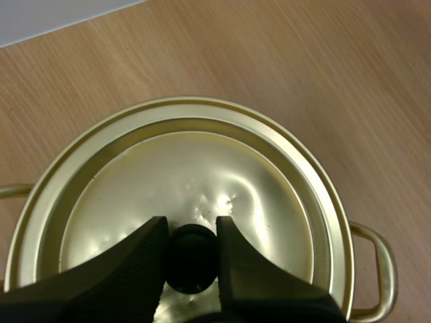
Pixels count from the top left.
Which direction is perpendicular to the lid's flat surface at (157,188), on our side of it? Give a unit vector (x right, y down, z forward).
(0.14, -0.22, -0.97)
